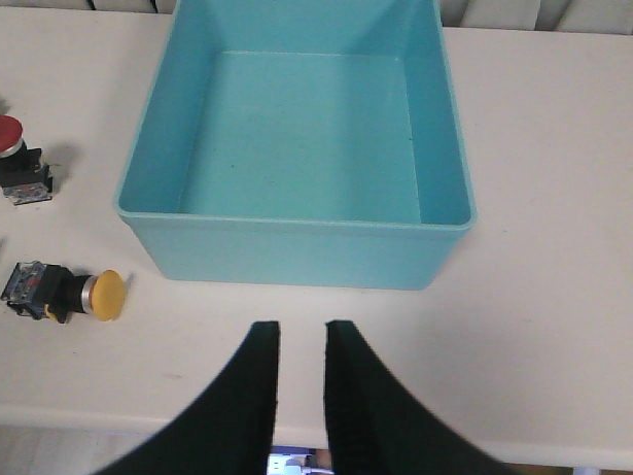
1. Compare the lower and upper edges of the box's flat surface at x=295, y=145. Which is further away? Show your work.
Normal (right, down, forward): (0.03, -0.54, -0.84)
Result: Upper
